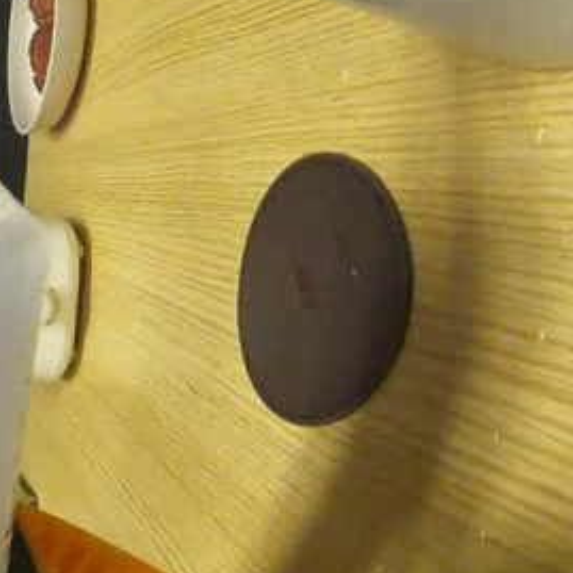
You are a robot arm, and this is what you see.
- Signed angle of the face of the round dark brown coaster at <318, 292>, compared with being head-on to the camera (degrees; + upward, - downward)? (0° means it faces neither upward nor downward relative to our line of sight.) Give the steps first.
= Normal (right, down, forward): [-0.82, -0.08, -0.56]
Result: 7
